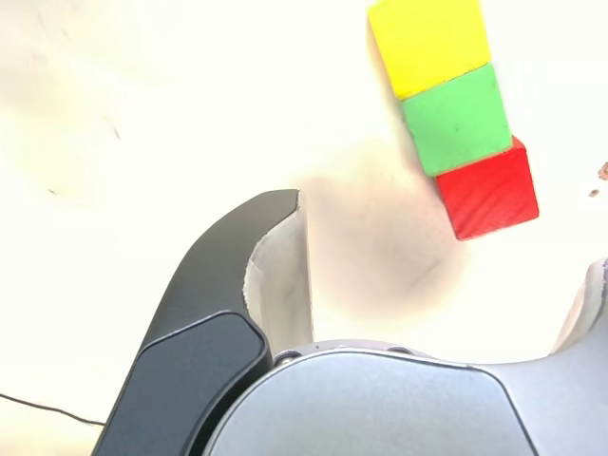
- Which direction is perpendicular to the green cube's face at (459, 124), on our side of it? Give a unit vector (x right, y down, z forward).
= x=-0.20, y=0.52, z=-0.83
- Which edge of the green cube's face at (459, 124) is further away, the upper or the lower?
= the lower edge
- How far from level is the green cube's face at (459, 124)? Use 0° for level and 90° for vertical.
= 4°
